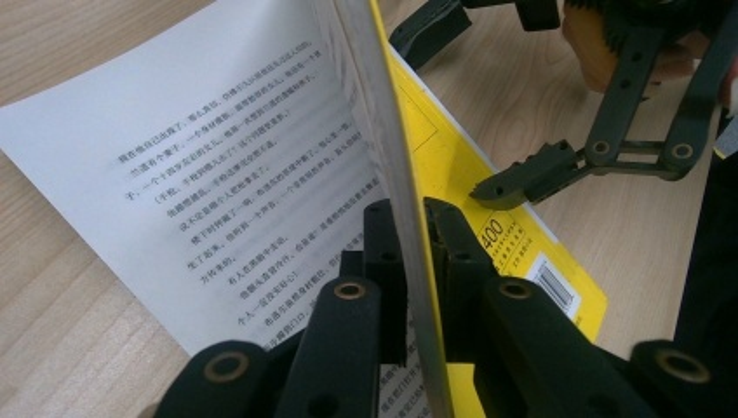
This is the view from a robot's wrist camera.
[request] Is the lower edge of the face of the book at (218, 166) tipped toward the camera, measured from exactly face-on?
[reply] Yep.
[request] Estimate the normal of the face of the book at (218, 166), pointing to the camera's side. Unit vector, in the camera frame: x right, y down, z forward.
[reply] [0.25, -0.28, -0.93]
